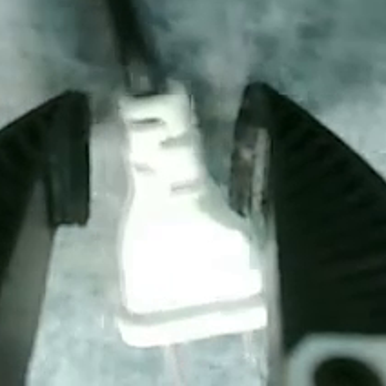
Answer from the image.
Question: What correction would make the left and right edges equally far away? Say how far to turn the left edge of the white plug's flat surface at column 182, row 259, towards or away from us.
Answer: turn it away from us by 3 degrees

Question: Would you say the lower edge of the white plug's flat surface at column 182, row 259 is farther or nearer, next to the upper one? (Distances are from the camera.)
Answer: farther

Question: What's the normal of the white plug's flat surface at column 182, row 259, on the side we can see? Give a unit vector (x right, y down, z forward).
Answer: (0.05, 0.48, -0.88)

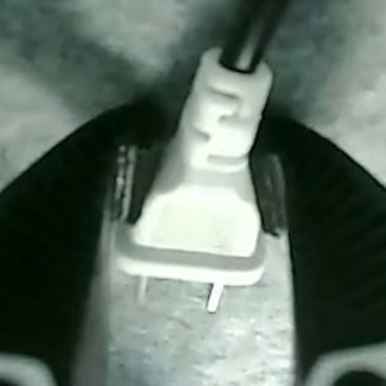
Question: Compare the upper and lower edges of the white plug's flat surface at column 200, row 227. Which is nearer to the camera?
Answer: the upper edge

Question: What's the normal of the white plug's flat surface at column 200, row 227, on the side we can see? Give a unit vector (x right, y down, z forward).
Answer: (0.01, 0.72, -0.69)

